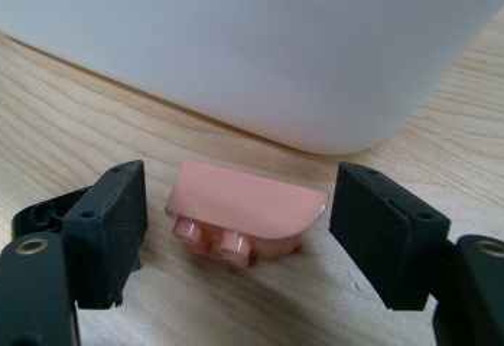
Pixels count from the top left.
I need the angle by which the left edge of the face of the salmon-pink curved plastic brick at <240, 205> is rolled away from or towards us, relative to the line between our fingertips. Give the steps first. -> Normal (right, down, forward): x=-0.03, y=-0.37, z=-0.93
Line between the fingertips: x=0.99, y=0.01, z=0.12
Result: away from us by 8°
